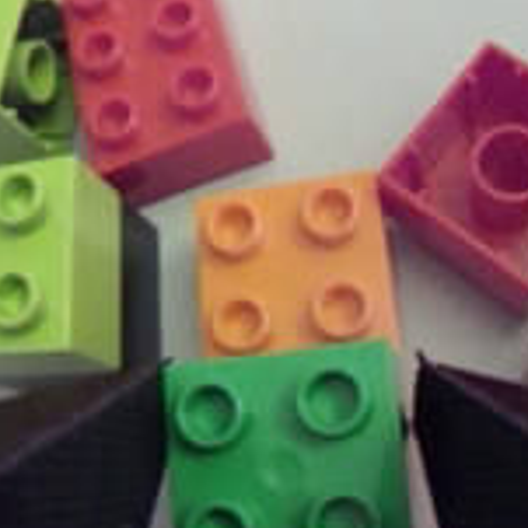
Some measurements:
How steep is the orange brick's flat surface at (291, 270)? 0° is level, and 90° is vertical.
2°
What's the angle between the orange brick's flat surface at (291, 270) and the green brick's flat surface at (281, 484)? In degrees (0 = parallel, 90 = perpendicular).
10°
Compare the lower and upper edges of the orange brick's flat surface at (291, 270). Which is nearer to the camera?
the lower edge
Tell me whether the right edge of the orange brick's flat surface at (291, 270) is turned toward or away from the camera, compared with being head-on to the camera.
toward the camera
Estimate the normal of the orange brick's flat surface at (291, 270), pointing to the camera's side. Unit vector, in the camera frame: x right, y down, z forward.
(-0.22, -0.29, -0.93)
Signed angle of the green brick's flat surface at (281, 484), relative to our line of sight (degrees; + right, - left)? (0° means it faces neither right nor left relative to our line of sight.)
-6
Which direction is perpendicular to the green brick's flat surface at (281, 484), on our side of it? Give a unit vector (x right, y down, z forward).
(-0.12, -0.16, -0.98)
